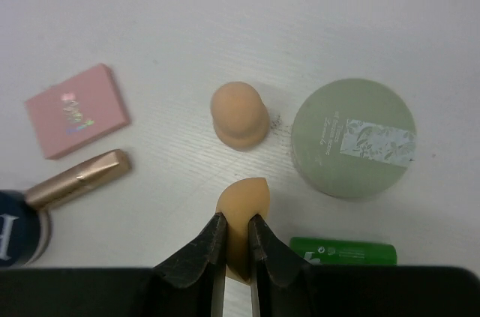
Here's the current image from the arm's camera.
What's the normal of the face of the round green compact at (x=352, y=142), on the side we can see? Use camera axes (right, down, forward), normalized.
x=-0.13, y=-0.09, z=-0.99
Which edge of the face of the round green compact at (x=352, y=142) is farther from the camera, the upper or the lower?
Upper
